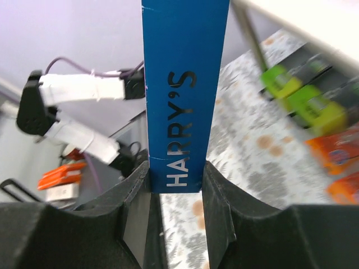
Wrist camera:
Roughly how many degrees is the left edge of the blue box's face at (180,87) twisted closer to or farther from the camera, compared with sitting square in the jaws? 2 deg closer.
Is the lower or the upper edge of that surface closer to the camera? Upper.
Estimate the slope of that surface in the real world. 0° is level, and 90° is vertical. 78 deg.
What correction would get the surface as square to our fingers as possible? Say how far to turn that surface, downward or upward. Turn it 14 deg down.
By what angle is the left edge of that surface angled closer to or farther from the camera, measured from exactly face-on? 2 deg closer.
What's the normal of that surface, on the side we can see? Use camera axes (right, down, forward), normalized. x=0.04, y=0.58, z=-0.82
